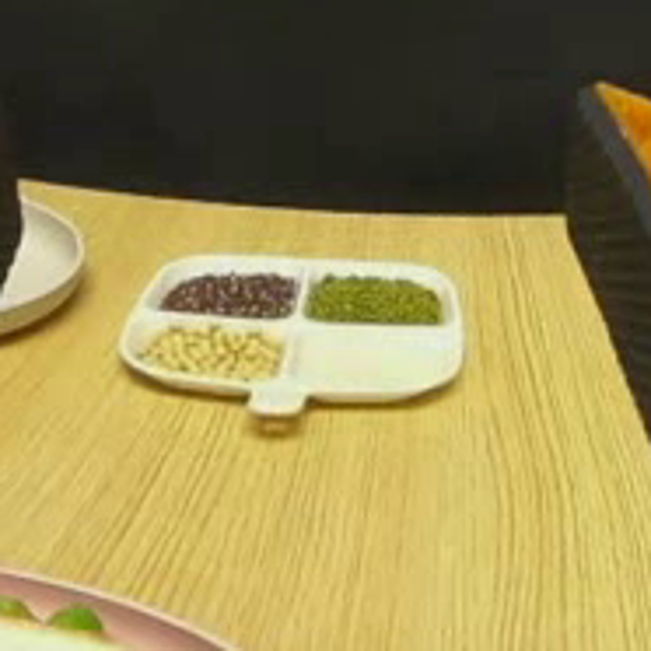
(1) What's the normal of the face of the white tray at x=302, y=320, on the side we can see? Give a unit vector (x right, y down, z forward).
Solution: [0.02, -0.82, -0.57]
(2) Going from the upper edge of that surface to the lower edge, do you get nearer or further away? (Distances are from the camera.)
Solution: nearer
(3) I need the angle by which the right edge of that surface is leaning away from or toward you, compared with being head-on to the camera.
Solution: away by 1°
